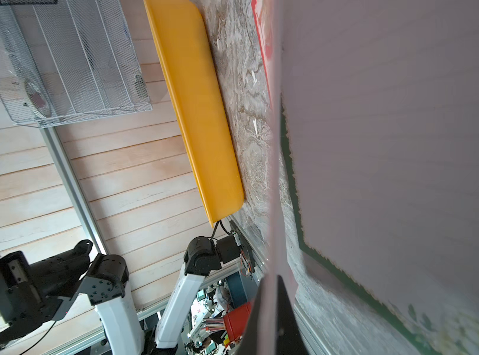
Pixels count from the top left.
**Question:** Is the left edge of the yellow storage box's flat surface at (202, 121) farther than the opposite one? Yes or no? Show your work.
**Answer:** Normal (right, down, forward): (0.51, 0.12, -0.85)
Result: no

